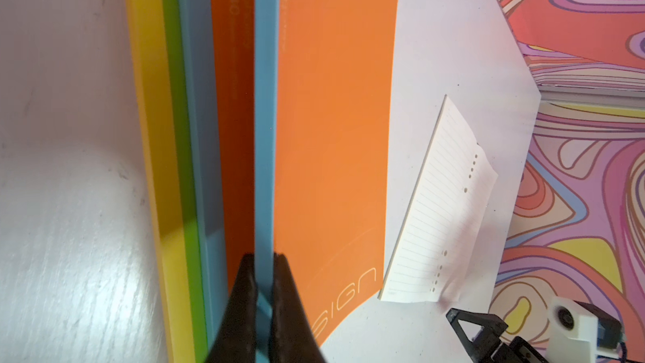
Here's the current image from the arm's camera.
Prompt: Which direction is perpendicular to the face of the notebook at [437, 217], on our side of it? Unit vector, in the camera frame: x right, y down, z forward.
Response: (0.74, 0.31, -0.59)

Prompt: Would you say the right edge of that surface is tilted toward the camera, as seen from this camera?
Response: Nope.

